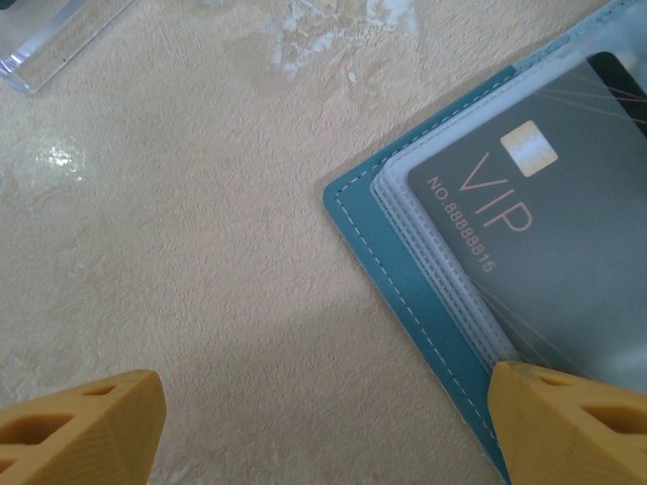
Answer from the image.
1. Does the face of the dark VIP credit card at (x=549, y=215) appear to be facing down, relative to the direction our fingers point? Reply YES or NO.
NO
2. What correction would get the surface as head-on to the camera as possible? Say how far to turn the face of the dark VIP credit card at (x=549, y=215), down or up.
Turn it down by 6°
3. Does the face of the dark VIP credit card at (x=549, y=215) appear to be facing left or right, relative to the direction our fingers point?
Left
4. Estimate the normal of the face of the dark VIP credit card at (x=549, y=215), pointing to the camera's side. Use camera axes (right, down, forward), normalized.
x=-0.13, y=-0.03, z=-0.99
